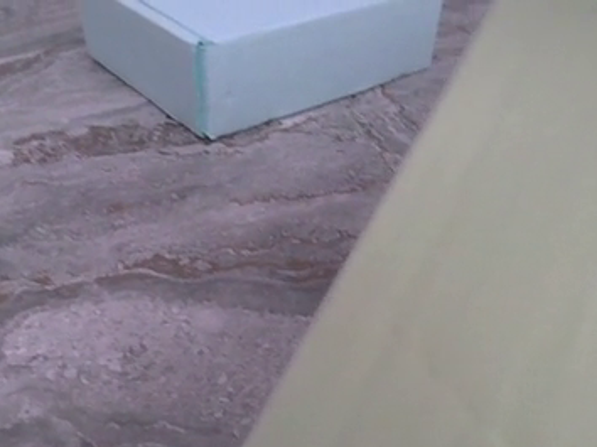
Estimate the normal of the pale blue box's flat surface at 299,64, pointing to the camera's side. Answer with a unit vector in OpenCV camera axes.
x=0.65, y=0.45, z=-0.62

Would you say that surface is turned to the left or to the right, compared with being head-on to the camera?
Right.

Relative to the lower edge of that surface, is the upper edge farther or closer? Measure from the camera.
Closer.

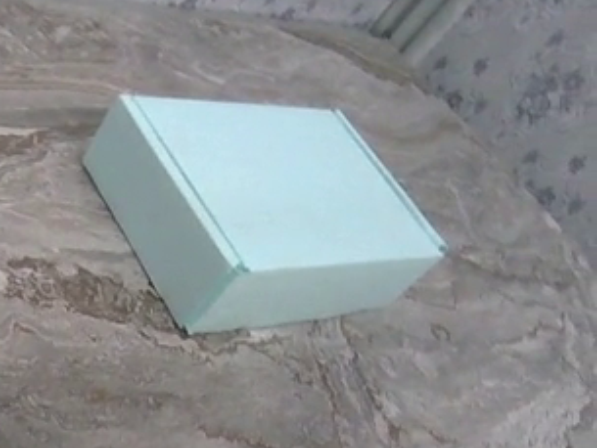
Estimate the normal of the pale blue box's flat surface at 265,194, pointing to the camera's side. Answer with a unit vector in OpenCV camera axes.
x=0.60, y=-0.65, z=-0.47

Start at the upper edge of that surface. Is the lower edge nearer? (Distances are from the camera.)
Yes.

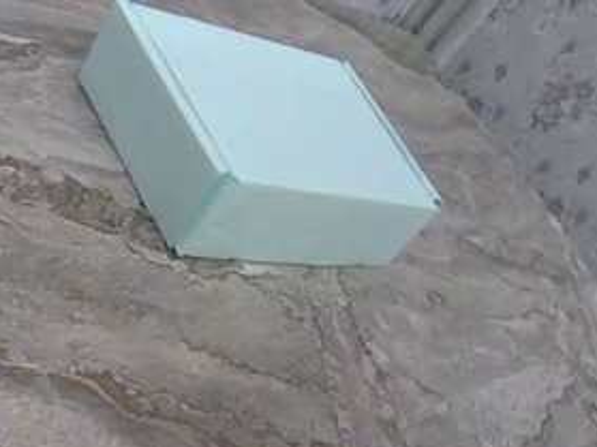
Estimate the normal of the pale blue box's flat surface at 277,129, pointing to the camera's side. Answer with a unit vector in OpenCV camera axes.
x=0.60, y=-0.66, z=-0.45

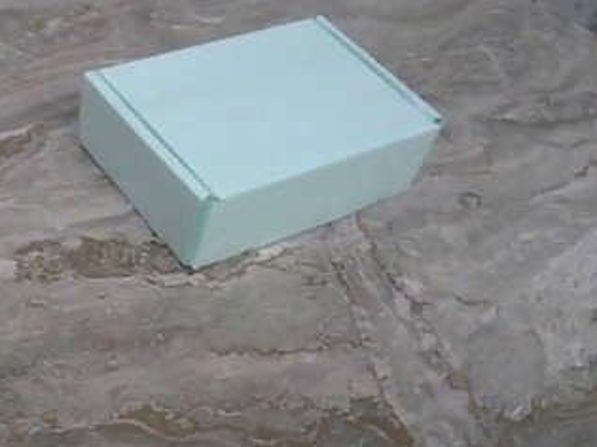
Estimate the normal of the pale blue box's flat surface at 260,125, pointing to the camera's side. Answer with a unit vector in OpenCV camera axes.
x=0.31, y=-0.72, z=-0.62

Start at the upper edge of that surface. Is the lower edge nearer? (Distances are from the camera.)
Yes.

